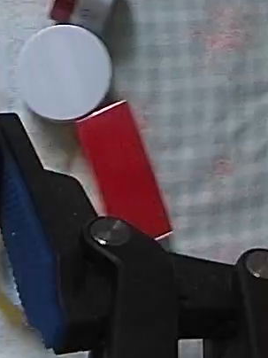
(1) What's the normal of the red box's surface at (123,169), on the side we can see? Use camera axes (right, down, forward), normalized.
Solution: [0.11, 0.03, -0.99]
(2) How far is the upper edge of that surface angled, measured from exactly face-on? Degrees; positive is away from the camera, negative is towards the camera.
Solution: -1
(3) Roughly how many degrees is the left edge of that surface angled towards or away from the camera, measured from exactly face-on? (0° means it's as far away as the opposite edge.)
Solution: towards by 5 degrees
